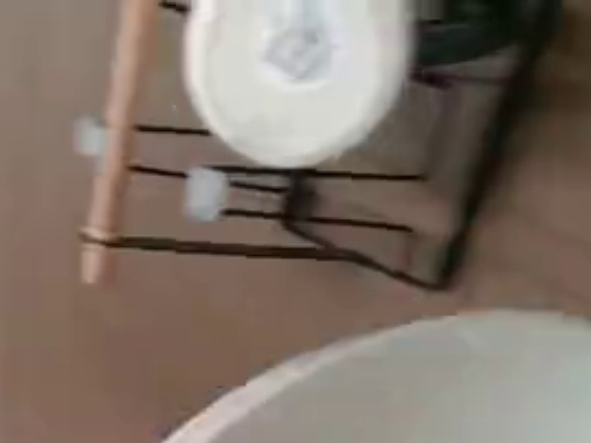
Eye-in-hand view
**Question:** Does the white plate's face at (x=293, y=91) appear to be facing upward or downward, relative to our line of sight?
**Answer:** Down

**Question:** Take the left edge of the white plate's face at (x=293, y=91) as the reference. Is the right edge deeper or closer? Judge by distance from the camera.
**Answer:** Closer

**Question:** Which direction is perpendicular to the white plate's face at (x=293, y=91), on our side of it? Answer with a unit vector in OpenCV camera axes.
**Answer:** (-0.24, 0.35, -0.91)

